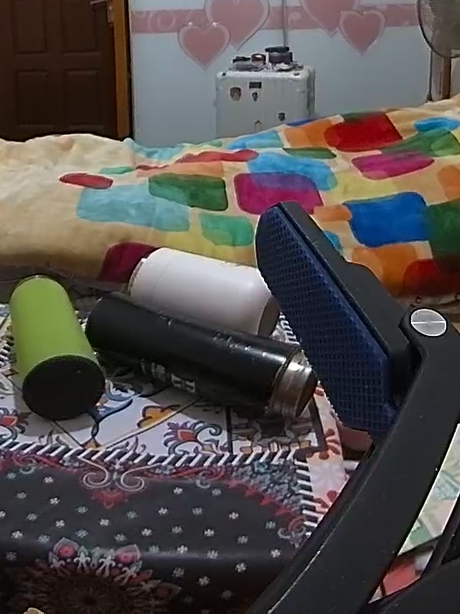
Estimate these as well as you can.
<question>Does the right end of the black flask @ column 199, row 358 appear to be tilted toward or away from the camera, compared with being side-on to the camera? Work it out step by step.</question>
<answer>Ends: right column 314, row 390; left column 86, row 318
Axis, left to right (right, down, forward): x=0.89, y=0.25, z=-0.38
Result: toward</answer>
